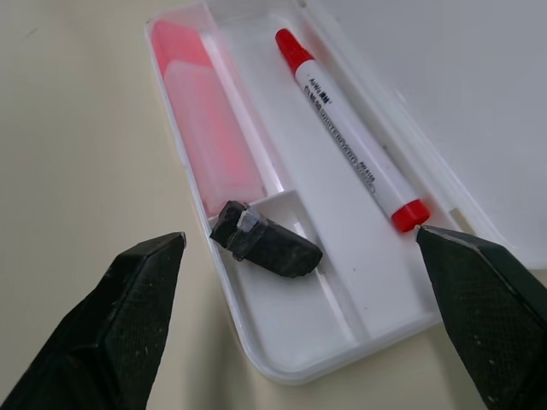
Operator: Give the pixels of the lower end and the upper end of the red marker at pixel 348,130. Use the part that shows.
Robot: 415,227 and 278,31
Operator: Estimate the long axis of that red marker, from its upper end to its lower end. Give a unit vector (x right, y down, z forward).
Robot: [0.41, 0.82, -0.40]
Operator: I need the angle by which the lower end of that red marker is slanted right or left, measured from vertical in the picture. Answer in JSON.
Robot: {"direction": "right", "degrees": 35}
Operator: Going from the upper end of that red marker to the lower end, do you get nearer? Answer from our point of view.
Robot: yes
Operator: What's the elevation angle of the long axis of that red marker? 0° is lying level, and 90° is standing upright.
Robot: 1°
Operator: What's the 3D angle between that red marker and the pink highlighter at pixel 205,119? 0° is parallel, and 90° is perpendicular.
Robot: 5°
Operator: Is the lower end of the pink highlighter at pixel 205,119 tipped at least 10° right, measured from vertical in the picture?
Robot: yes
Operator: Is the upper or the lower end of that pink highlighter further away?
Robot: the upper end
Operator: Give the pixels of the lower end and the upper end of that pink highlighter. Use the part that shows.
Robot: 235,208 and 170,17
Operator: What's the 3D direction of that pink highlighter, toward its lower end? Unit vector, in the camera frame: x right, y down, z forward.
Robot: [0.34, 0.86, -0.37]
